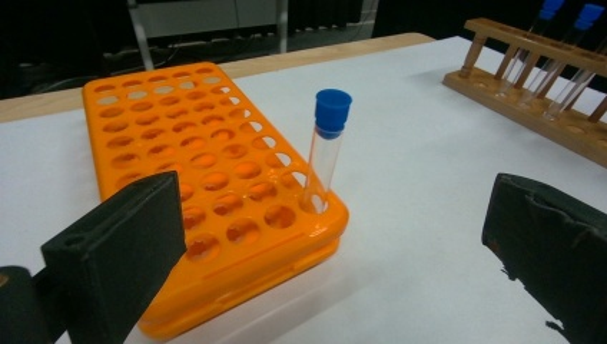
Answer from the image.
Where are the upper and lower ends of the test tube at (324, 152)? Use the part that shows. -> (337, 89) and (311, 212)
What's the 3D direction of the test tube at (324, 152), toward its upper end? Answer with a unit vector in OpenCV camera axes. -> [0.11, -0.68, -0.72]
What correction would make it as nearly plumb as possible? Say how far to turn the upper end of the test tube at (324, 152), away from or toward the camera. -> Turn it 4° away from the camera.
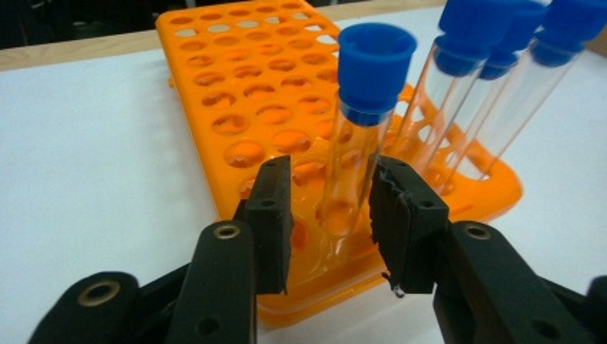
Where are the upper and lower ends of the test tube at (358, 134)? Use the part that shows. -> (382, 24) and (336, 235)
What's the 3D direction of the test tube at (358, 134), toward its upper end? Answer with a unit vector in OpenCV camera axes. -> [0.02, -0.61, -0.79]
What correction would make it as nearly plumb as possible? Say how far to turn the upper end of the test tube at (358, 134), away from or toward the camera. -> Turn it 5° away from the camera.
